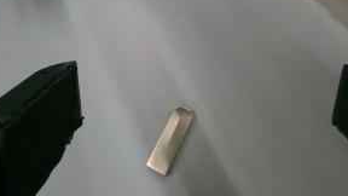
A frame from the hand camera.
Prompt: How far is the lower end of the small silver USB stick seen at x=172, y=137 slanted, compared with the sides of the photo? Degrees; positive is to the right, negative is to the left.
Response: -27

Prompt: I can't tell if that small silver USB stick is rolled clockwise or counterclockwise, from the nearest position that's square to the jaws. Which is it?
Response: CW

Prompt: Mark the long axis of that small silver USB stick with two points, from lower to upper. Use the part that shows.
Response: x=155, y=170 and x=187, y=107

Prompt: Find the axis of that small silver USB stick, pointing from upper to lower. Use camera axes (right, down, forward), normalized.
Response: [-0.46, 0.86, -0.20]

